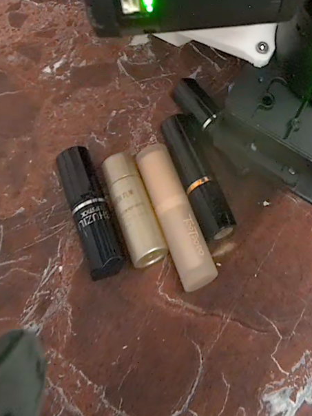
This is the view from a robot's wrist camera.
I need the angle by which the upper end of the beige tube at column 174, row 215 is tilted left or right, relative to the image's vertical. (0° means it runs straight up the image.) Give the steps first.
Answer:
Ends: upper column 148, row 146; lower column 201, row 287
Result: left by 21°
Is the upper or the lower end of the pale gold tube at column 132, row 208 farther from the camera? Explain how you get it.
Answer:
Ends: lower column 152, row 263; upper column 113, row 154
Axis, upper to lower (right, down, forward): x=0.37, y=0.84, z=-0.39
Result: upper
